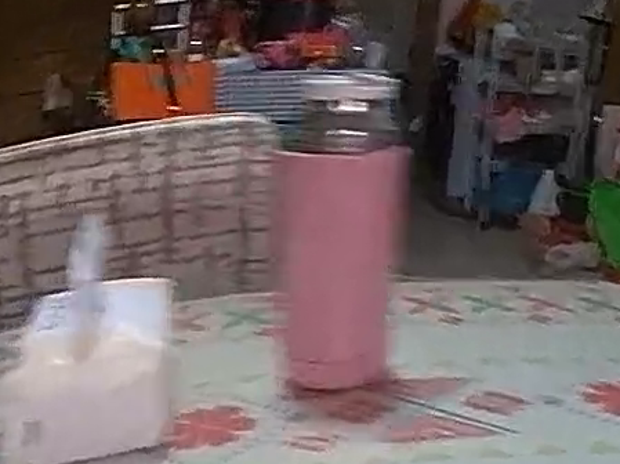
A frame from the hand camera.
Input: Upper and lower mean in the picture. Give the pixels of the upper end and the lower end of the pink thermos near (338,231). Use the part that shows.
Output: (349,71) and (335,393)
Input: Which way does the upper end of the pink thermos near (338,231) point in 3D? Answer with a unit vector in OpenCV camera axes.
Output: x=-0.01, y=-0.98, z=-0.19
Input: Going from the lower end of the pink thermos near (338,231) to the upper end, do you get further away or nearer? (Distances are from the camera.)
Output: nearer
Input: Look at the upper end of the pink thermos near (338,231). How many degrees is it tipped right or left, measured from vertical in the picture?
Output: right by 3 degrees
